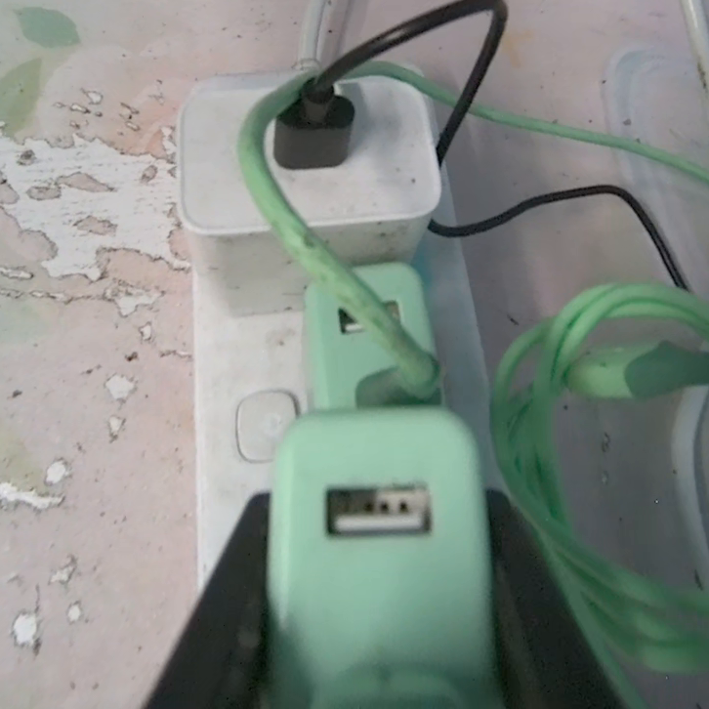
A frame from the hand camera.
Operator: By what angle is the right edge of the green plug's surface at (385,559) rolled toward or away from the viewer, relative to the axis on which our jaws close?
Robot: Away by 3°.
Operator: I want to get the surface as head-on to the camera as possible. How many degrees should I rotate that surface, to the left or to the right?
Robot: Turn it left by 5°.
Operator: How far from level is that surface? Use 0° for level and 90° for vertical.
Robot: 2°.
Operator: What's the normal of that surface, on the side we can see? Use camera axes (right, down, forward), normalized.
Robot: (0.04, -0.20, -0.98)
